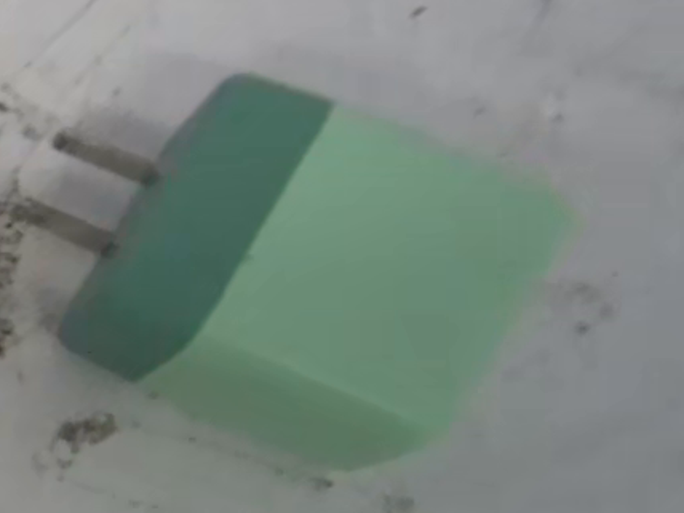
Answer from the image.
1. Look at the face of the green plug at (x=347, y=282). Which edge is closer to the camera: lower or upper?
lower
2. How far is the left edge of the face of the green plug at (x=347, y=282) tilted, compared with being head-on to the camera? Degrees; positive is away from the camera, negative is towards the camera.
-25
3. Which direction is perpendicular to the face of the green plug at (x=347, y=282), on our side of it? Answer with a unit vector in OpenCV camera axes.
[0.40, -0.28, -0.87]
